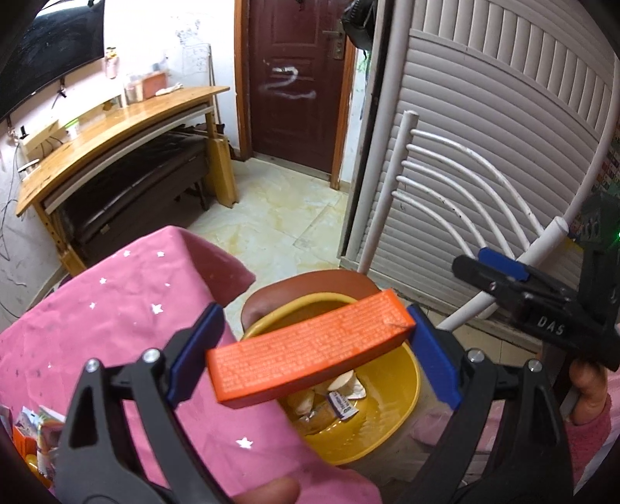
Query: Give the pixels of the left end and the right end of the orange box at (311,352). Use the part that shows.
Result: (210,385) and (407,306)
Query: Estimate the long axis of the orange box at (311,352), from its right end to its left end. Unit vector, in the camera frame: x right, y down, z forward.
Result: x=-0.91, y=0.28, z=-0.30
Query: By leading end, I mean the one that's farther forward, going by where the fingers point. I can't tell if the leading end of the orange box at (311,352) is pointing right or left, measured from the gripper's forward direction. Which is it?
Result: Right.
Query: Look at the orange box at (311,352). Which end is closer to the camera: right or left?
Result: Left.
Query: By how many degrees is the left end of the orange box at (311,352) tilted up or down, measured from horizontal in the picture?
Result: 22° down.
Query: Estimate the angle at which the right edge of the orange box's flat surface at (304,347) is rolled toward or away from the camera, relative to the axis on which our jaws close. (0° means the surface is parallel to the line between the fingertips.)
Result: 2° away.
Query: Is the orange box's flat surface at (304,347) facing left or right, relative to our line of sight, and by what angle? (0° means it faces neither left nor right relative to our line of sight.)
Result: 1° right.
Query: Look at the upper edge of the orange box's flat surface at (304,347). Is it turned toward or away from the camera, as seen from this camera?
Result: Away.
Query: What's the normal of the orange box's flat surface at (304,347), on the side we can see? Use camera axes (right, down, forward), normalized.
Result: x=0.03, y=-0.70, z=-0.72
